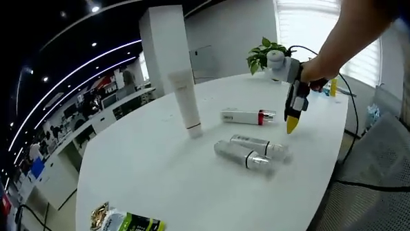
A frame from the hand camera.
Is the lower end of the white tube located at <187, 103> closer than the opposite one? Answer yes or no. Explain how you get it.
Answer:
Ends: lower <196, 136>; upper <179, 70>
Axis, upper to lower (right, down, forward): (0.21, 0.93, 0.31)
Result: no
